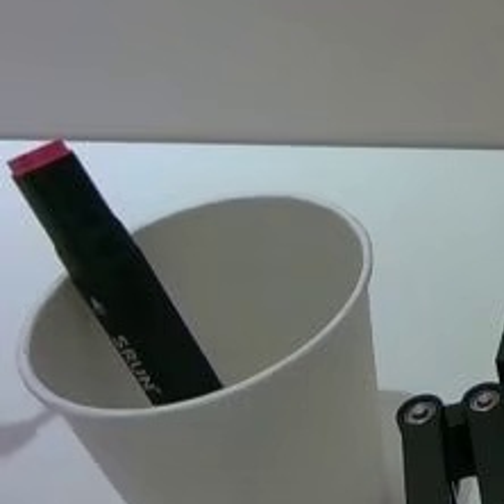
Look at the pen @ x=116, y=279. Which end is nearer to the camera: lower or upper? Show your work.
Ends: upper x=32, y=151; lower x=198, y=402
Axis, lower to upper (right, down, forward): x=-0.50, y=-0.85, z=-0.19
Result: Upper.
